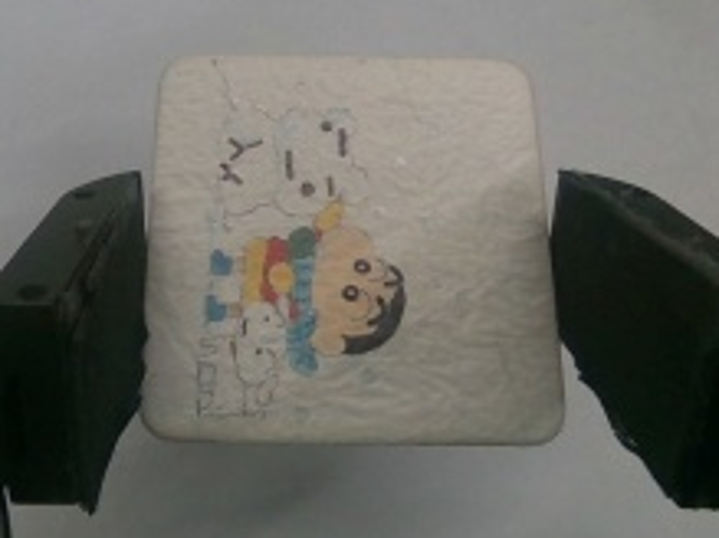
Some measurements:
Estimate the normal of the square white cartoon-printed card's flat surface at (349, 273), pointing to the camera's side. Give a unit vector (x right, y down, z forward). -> x=0.10, y=-0.21, z=-0.97
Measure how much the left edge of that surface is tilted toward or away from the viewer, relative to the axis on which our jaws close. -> away by 1 deg
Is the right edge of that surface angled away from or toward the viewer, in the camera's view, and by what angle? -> away by 5 deg
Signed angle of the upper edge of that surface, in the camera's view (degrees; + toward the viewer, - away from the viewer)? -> -12
